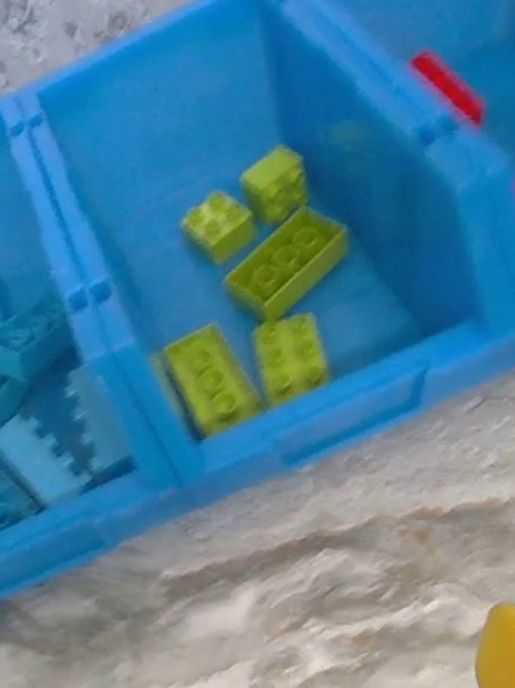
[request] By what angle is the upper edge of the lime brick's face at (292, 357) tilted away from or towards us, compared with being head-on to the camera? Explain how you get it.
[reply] Normal (right, down, forward): [-0.21, -0.55, -0.81]
Result: Away from us by 33 degrees
